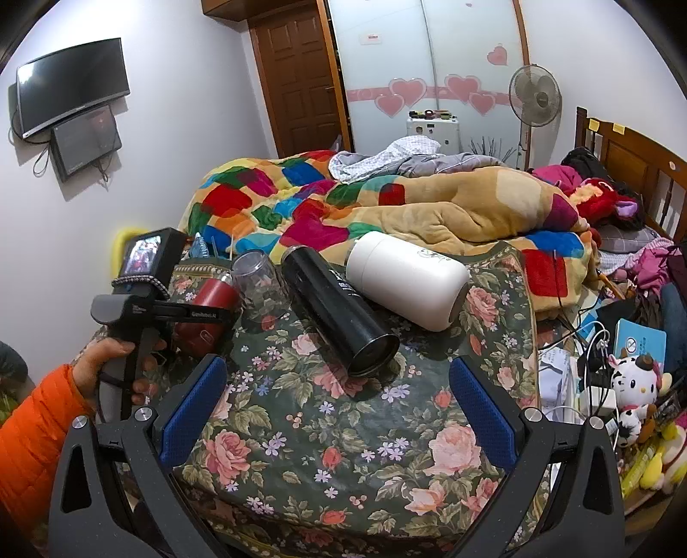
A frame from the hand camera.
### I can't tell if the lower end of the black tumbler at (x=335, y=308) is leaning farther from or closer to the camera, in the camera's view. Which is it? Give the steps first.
Ends: lower (x=379, y=369); upper (x=291, y=246)
Axis, upper to lower (right, down, forward): (0.47, 0.54, -0.70)
Result: Closer to the camera.

